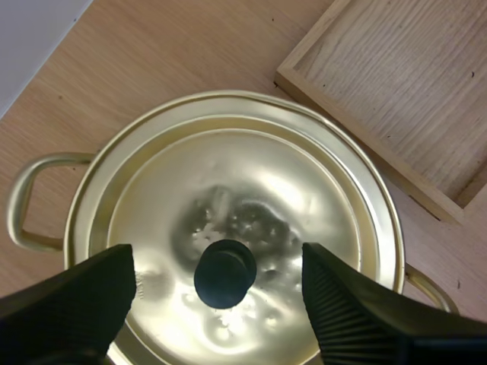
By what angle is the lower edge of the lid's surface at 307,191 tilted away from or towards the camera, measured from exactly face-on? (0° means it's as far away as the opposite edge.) 2° away from the camera
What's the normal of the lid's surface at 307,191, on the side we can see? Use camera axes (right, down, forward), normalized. x=-0.07, y=0.00, z=-1.00
